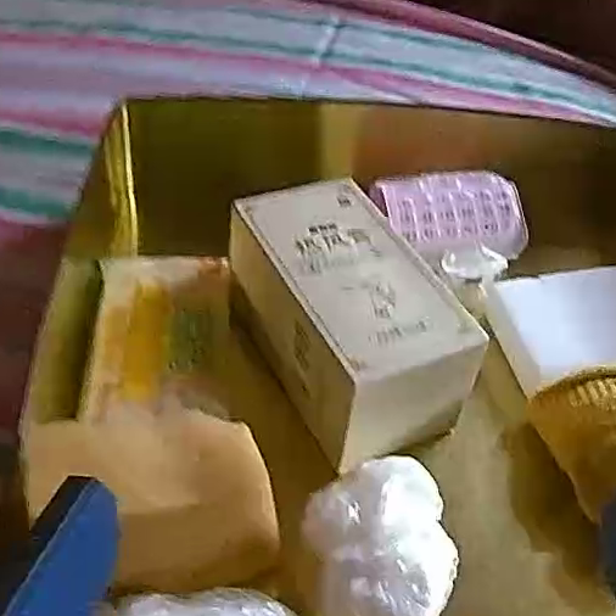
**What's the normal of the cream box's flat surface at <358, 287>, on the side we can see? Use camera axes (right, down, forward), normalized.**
(0.08, -0.71, -0.70)

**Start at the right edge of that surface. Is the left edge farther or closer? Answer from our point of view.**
closer

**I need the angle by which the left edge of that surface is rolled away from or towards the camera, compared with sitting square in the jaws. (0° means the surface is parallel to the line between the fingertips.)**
6° towards

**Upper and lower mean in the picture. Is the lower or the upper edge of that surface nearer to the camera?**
lower

